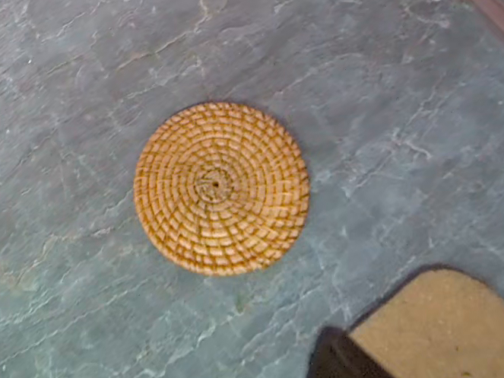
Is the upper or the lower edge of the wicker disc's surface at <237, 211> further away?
The upper edge

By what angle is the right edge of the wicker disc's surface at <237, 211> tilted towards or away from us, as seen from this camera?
6° towards us

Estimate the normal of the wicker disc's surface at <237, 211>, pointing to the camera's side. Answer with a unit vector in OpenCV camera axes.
(-0.08, -0.36, -0.93)

